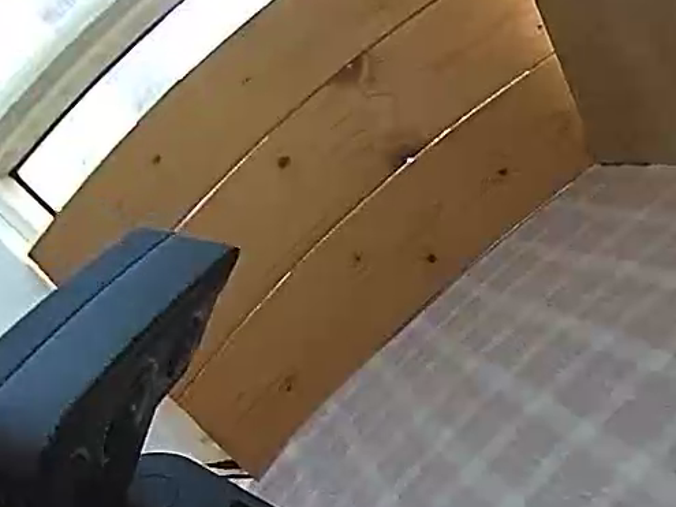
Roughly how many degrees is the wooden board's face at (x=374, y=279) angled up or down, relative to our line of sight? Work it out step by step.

Normal (right, down, forward): (-0.03, -0.06, -1.00)
Result: 1° up

